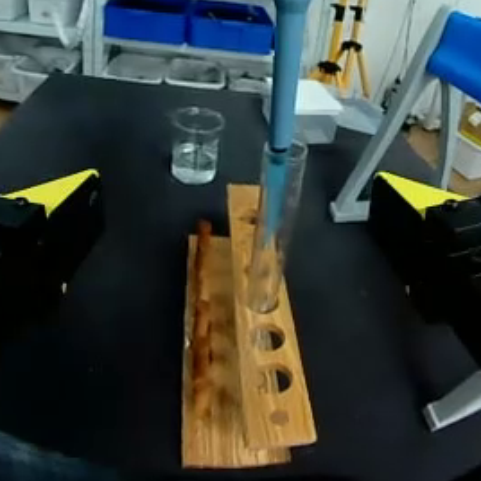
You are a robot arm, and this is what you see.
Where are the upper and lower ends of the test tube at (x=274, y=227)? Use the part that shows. (x=290, y=141) and (x=257, y=311)
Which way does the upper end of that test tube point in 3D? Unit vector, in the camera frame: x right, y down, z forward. [0.08, -0.68, -0.73]
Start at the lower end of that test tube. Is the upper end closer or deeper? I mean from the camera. Closer
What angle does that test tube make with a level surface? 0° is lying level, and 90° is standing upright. 86°
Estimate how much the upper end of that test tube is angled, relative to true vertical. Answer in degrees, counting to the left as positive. 2
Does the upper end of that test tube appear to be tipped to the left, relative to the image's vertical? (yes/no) No
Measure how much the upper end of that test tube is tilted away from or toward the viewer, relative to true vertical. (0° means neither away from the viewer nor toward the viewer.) Toward by 3°
